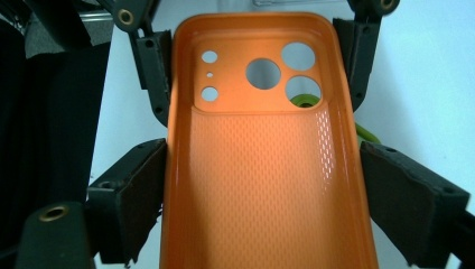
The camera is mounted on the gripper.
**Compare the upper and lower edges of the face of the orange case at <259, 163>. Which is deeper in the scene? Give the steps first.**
Normal (right, down, forward): (0.01, -0.28, -0.96)
Result: upper

